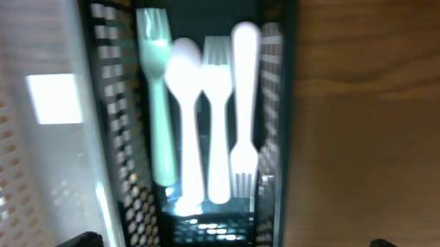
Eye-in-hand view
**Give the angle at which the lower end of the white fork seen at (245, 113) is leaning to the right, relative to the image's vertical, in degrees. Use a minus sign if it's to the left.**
0

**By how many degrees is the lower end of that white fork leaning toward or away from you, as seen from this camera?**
14° away

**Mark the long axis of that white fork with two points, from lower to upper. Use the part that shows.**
(244, 197) and (245, 22)

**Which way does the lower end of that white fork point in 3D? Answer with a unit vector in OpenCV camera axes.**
(0.02, 0.96, 0.26)

